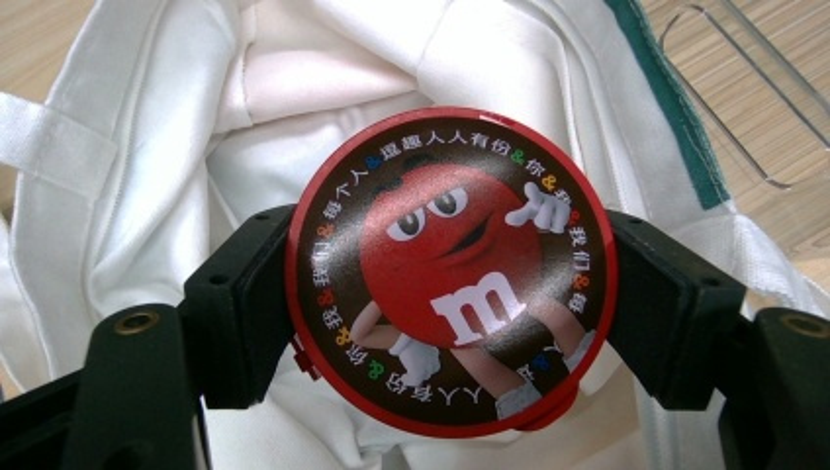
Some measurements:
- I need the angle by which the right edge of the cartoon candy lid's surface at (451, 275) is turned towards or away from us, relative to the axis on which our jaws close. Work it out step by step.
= Normal (right, down, forward): (-0.01, -0.11, -0.99)
Line between the fingertips: (1.00, 0.01, 0.00)
Result: 0°.
